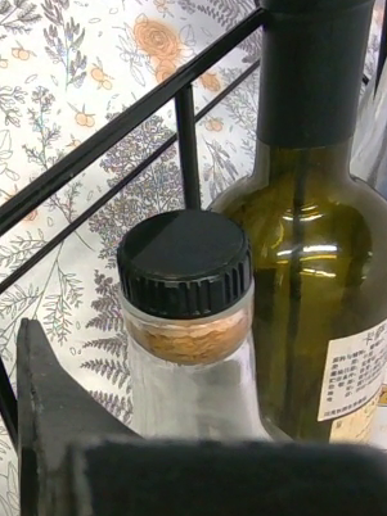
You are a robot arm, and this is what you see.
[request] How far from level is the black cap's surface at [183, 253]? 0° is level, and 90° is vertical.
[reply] 37°.
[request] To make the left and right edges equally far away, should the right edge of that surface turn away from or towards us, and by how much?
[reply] Turn it towards us by 2°.
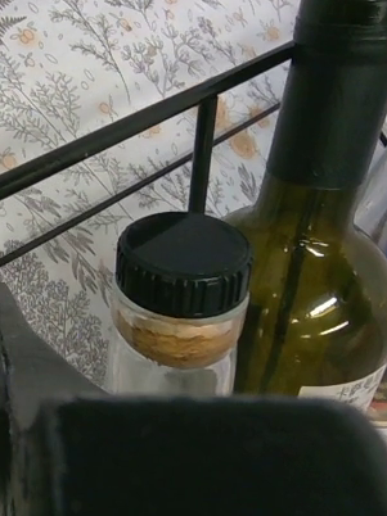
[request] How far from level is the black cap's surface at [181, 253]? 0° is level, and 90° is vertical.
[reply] 34°.
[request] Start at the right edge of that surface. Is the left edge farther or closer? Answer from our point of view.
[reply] Closer.
